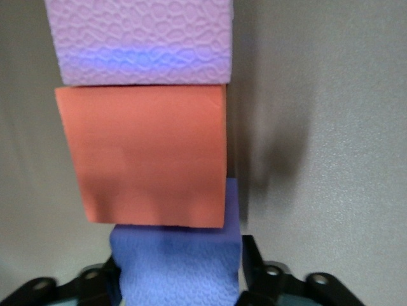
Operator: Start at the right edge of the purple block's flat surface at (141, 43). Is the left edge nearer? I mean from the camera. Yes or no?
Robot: No.
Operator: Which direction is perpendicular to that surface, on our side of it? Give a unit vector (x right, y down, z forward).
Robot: [-0.10, 0.41, -0.91]
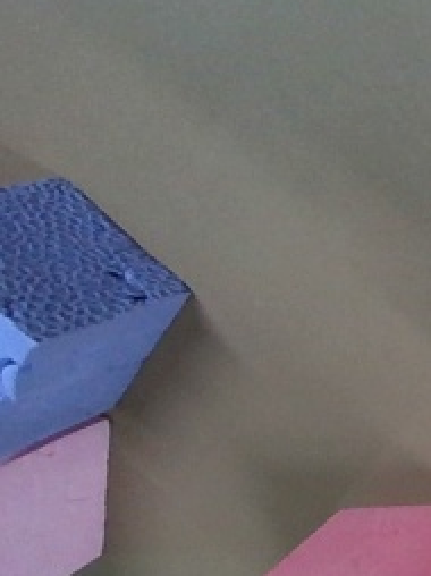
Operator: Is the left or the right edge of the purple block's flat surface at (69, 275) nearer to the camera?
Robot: The left edge.
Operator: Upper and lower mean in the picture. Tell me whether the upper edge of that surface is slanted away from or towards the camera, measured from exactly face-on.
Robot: Away from the camera.
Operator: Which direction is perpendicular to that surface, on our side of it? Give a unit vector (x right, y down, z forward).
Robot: [0.38, -0.70, -0.61]
